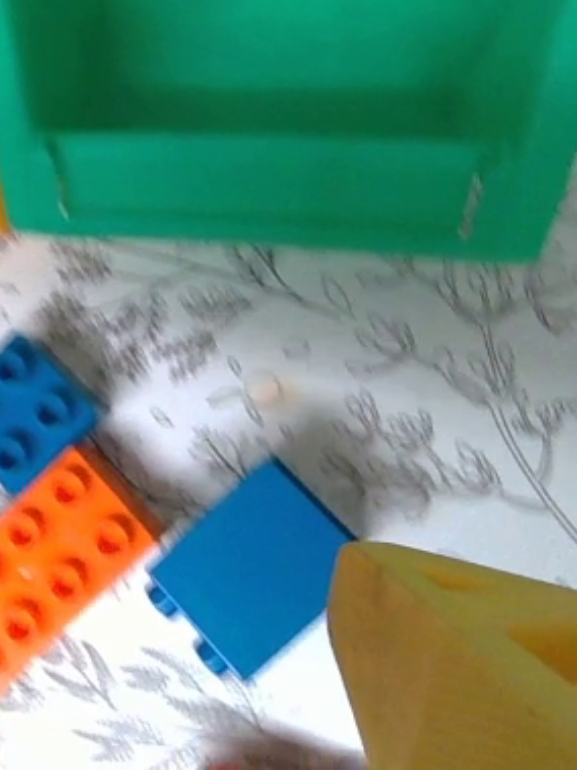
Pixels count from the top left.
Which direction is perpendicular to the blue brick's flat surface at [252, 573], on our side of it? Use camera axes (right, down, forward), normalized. x=-0.01, y=-0.05, z=-1.00
